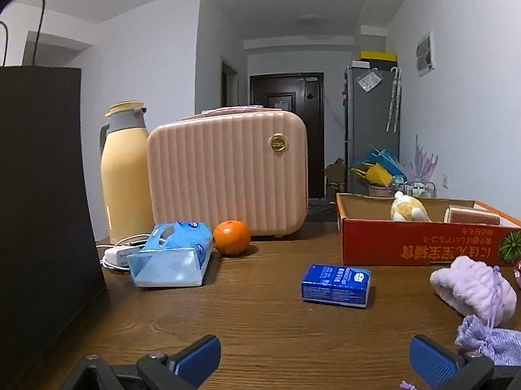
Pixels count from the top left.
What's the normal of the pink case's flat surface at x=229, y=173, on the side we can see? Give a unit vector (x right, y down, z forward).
x=-0.13, y=0.16, z=-0.98

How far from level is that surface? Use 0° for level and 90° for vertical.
90°

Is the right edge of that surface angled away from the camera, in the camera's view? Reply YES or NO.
NO

